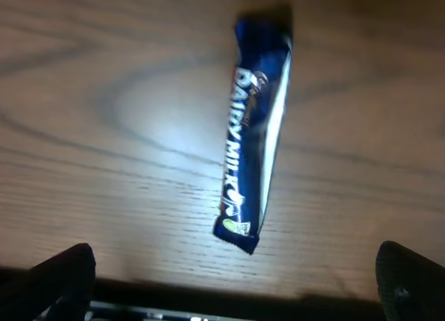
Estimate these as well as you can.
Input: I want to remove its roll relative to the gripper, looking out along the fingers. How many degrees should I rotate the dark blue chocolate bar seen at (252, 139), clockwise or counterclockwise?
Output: turn it 6 deg counterclockwise
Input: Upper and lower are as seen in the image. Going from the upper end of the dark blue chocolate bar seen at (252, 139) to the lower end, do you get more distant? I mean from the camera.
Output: yes
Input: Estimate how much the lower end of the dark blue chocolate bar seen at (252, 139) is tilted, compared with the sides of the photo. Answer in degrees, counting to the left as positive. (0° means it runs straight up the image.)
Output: 8
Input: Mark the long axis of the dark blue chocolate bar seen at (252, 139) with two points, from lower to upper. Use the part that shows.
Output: (236, 251) and (268, 20)
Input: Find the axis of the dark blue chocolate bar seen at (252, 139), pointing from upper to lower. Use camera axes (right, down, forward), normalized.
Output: (-0.09, 0.93, 0.37)
